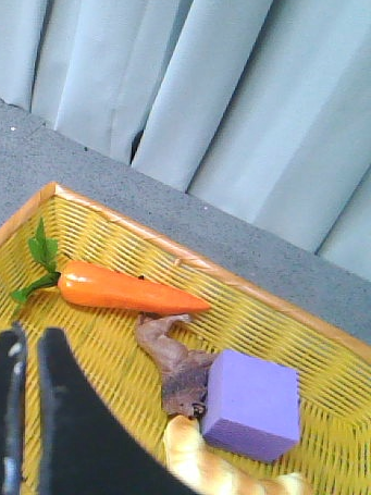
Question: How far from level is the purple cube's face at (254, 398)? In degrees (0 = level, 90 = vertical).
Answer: 8°

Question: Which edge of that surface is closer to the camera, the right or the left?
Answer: Left

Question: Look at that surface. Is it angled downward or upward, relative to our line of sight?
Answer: Up

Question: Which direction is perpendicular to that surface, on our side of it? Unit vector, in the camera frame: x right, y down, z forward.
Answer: (0.27, -0.61, -0.75)

